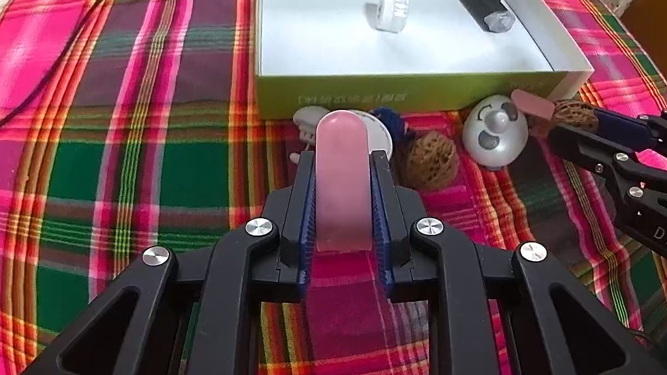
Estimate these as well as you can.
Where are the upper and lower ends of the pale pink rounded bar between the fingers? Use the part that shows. 339,110 and 344,251
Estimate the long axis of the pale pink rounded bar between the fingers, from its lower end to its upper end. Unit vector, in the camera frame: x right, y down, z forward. (-0.03, -1.00, 0.09)
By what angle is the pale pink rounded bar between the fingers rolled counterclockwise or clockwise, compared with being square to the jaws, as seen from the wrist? 3° CCW
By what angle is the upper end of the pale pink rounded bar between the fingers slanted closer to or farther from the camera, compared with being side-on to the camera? 7° farther
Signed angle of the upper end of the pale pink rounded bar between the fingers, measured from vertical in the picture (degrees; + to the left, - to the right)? 2
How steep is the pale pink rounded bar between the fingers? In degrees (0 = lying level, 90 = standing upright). 17°
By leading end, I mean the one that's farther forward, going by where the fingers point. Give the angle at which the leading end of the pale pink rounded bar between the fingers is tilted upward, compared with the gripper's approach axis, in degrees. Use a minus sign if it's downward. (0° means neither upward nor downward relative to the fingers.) 50
